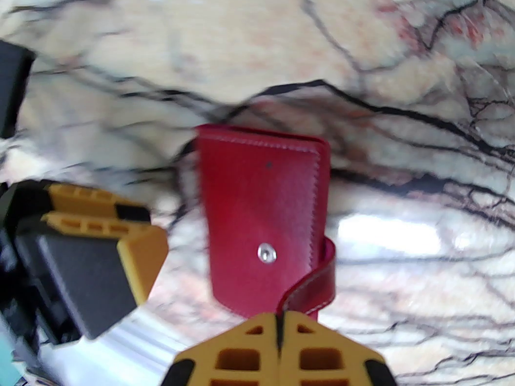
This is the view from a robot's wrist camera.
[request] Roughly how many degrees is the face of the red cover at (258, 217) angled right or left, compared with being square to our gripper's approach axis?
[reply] left by 36 degrees
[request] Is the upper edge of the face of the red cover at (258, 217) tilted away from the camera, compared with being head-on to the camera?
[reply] no
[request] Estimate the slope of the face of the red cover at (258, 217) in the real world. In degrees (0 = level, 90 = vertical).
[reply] 19 degrees
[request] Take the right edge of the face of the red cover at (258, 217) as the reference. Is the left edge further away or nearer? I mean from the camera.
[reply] further away
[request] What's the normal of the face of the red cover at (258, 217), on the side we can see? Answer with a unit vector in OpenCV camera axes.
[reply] x=-0.63, y=0.28, z=-0.72
